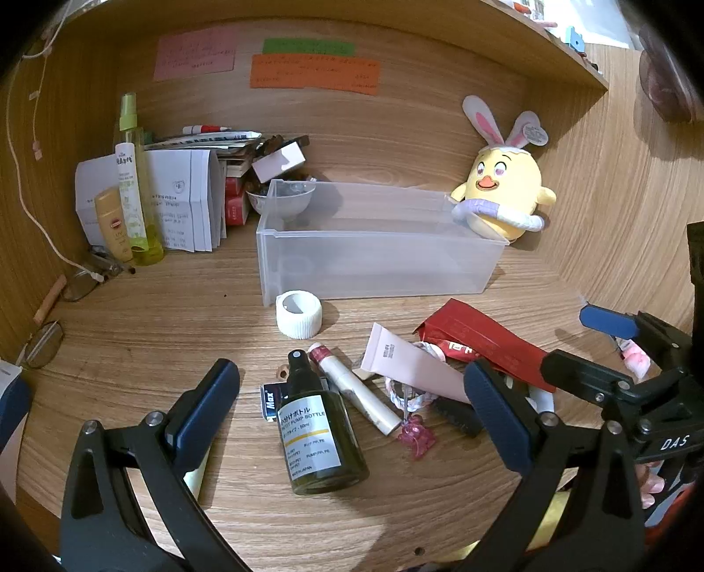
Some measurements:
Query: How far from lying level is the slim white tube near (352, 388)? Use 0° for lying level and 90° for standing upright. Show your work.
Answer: Ends: upper (311, 345); lower (395, 429)
Axis, lower to upper (right, down, forward): x=-0.67, y=-0.55, z=0.50
Up: x=0.11, y=-0.80, z=-0.59
Result: 4 degrees
